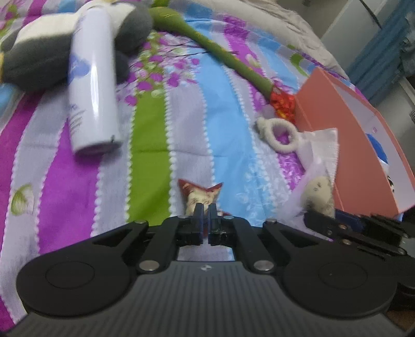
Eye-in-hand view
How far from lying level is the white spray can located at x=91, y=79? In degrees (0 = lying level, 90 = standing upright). 22°
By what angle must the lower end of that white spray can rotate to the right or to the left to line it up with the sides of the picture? Turn it to the left by 1°
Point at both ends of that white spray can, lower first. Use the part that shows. x=99, y=153 and x=95, y=6
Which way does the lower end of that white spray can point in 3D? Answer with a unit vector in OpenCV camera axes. x=0.26, y=0.97, z=-0.01
